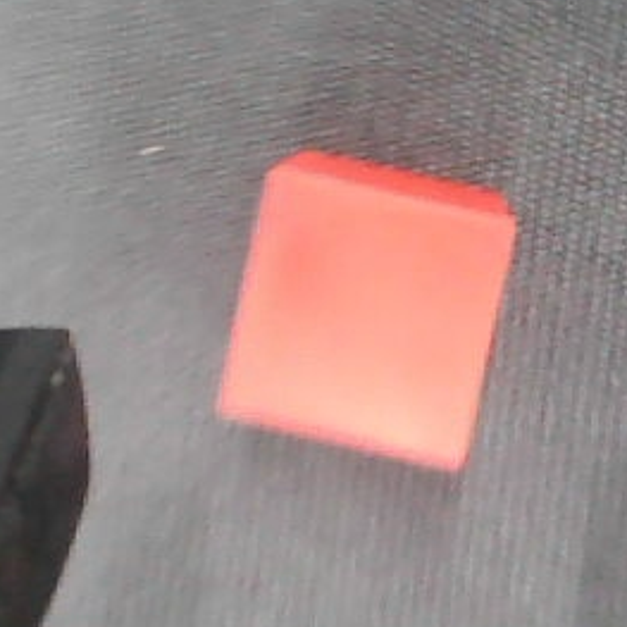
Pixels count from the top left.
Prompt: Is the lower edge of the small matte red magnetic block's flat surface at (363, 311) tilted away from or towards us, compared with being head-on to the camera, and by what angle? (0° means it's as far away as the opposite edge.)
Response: Away from us by 7°

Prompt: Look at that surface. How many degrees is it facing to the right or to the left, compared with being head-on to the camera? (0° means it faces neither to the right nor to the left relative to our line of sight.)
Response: To the left by 6°

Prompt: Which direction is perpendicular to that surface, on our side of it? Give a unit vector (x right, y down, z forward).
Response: x=-0.14, y=0.13, z=-0.98

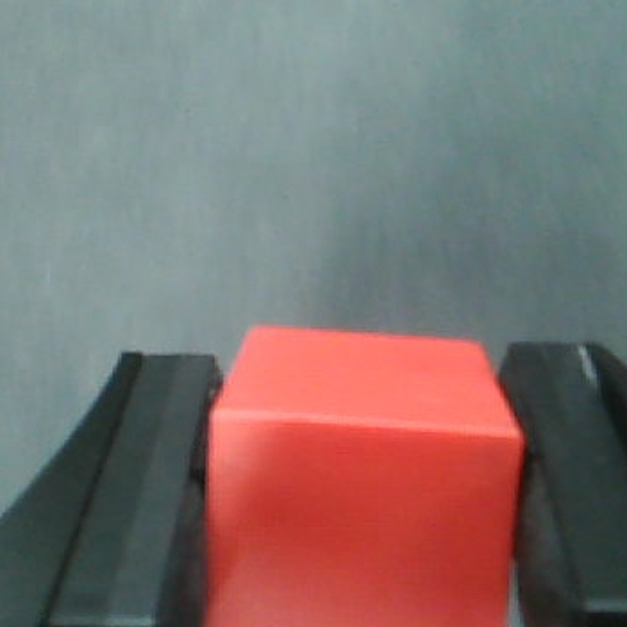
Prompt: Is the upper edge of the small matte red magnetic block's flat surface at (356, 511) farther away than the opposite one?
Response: No

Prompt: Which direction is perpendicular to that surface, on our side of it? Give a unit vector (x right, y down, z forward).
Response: x=-0.04, y=0.33, z=-0.94

